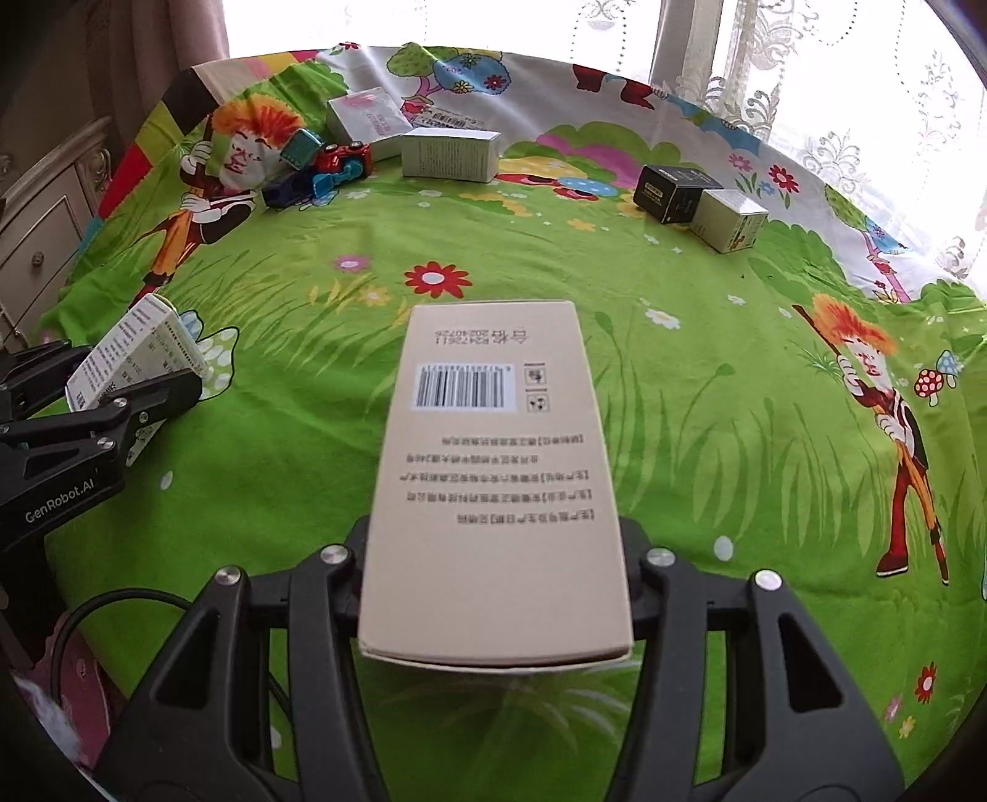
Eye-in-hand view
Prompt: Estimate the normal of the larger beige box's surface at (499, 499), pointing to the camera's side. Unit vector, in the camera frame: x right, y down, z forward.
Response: [-0.02, -0.58, -0.82]

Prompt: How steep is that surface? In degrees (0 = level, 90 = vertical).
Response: 4 degrees

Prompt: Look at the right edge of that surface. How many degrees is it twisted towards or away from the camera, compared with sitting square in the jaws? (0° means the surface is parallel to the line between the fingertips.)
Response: 0 degrees

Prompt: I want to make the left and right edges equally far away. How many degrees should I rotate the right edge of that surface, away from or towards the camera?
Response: 0 degrees

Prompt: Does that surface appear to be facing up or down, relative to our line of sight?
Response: Up

